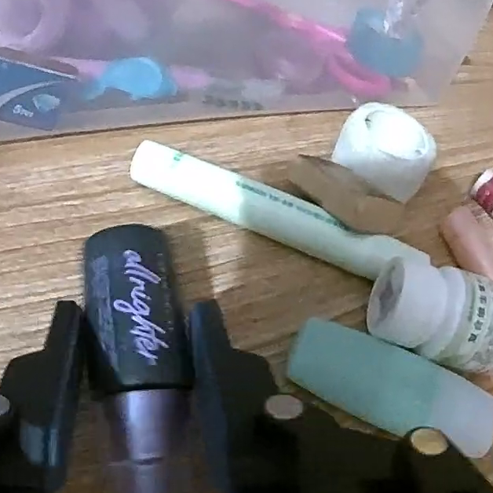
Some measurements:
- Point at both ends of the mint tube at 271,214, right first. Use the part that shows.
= 407,275 and 134,154
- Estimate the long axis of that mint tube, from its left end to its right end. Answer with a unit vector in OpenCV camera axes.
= x=0.91, y=0.41, z=-0.05
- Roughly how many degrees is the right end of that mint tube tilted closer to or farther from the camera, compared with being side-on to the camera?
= closer by 2 degrees
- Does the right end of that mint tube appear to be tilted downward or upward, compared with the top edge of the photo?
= down
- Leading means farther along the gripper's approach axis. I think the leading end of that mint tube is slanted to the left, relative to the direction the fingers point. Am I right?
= yes
